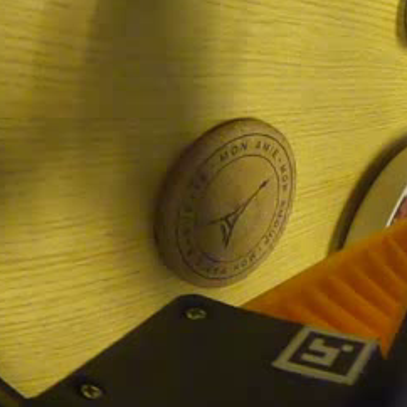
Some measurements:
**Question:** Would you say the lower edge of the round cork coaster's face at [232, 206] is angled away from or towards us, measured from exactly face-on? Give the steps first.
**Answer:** Normal (right, down, forward): [0.70, 0.30, -0.65]
Result: Away.

